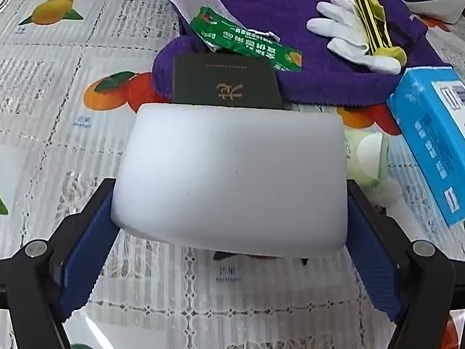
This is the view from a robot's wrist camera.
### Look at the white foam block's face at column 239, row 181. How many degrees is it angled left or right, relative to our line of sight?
Left by 2 degrees.

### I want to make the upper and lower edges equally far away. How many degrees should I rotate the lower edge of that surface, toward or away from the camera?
Turn it away from the camera by 20 degrees.

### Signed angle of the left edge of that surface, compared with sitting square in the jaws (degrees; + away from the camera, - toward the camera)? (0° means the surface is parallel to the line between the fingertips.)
5

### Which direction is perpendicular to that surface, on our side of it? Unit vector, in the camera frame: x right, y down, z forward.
x=-0.06, y=-0.36, z=-0.93

